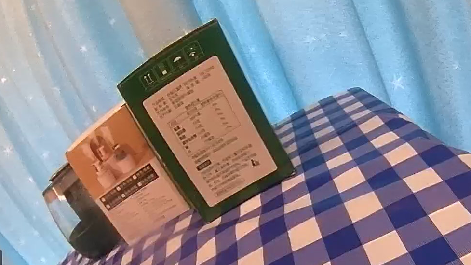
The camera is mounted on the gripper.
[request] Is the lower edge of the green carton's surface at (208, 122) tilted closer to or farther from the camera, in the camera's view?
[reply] farther from the camera
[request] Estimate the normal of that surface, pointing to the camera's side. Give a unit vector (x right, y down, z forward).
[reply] (-0.01, 0.25, -0.97)
